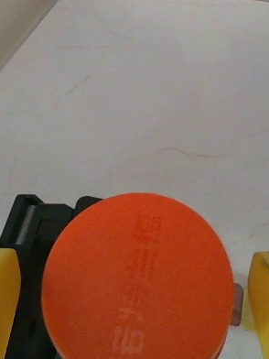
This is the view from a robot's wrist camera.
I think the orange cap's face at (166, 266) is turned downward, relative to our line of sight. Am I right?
No.
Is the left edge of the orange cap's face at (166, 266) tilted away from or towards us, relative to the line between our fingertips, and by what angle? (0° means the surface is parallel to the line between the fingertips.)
8° away.
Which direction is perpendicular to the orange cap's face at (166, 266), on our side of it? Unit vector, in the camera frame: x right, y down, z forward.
[-0.13, -0.36, -0.92]
